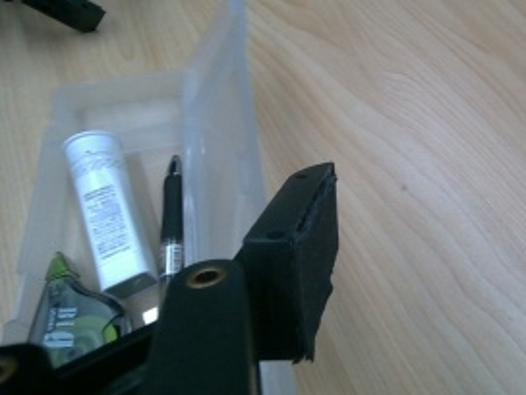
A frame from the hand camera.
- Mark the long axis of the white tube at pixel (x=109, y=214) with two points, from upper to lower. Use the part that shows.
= (x=84, y=132) and (x=133, y=294)
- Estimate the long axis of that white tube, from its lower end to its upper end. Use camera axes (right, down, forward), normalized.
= [-0.37, -0.81, 0.45]
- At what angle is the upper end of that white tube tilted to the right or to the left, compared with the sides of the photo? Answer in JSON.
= {"direction": "left", "degrees": 17}
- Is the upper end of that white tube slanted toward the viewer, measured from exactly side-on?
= No.
